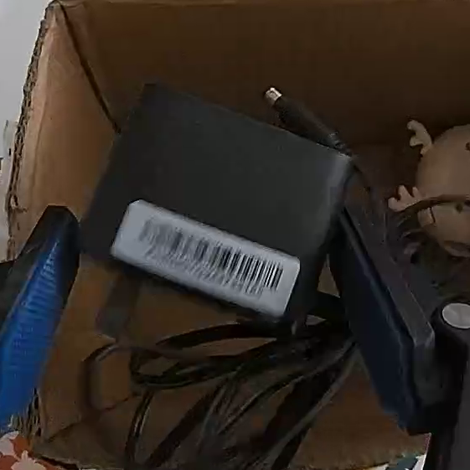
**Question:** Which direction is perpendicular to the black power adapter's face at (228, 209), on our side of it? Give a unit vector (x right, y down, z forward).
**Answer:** [0.09, -0.14, -0.99]

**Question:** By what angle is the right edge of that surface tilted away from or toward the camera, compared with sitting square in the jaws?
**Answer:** 1 degree away.

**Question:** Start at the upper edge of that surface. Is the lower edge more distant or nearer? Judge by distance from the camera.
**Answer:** Nearer.

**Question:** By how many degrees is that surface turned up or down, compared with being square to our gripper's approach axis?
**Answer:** 40 degrees up.

